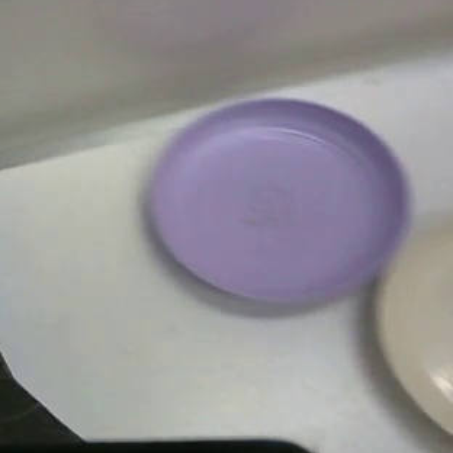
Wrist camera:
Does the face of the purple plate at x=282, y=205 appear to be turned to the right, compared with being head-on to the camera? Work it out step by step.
Normal (right, down, forward): (0.09, -0.49, -0.87)
Result: yes
